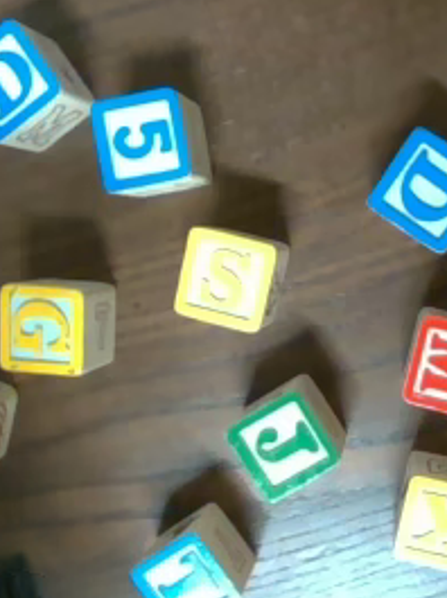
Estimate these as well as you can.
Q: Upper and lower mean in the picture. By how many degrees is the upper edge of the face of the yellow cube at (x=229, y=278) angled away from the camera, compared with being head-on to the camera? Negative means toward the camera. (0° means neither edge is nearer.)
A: -4
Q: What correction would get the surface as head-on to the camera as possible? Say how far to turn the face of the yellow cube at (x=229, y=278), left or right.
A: Turn it 14 degrees right
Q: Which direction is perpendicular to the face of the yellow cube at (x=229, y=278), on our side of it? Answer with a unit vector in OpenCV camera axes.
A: x=-0.25, y=0.09, z=-0.97
